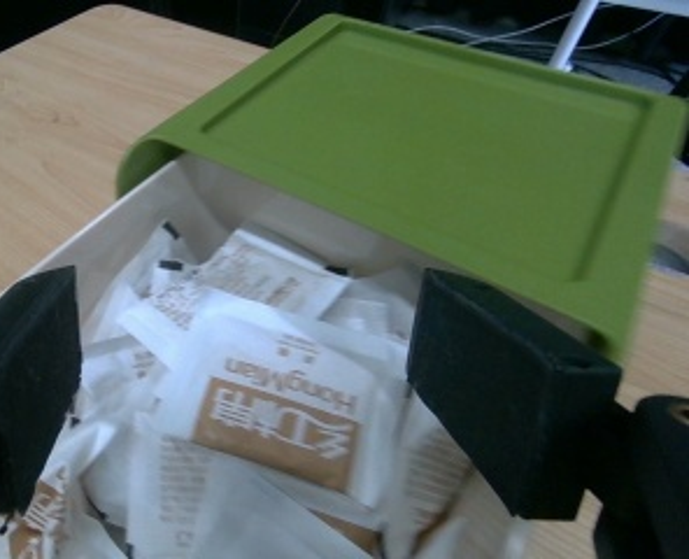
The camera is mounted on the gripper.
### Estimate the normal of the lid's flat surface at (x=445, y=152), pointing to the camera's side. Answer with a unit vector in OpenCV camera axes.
x=0.18, y=-0.67, z=-0.72

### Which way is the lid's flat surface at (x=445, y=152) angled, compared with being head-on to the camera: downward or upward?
up

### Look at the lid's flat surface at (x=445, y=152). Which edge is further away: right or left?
right

